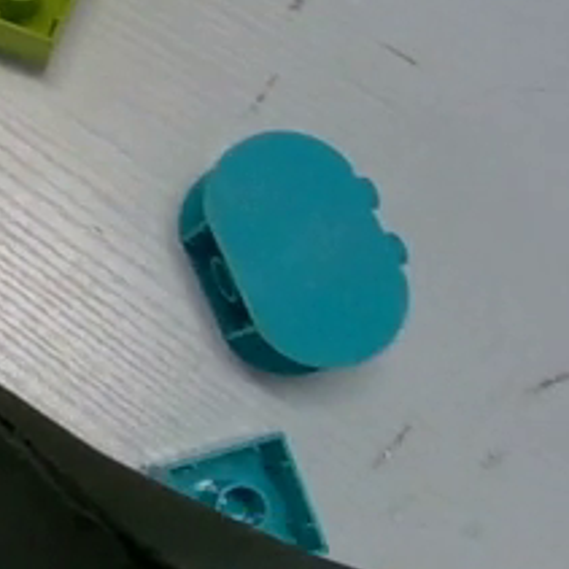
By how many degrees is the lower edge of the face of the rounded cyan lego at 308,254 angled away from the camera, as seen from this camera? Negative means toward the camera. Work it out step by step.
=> Normal (right, down, forward): [0.29, -0.15, -0.95]
Result: -10
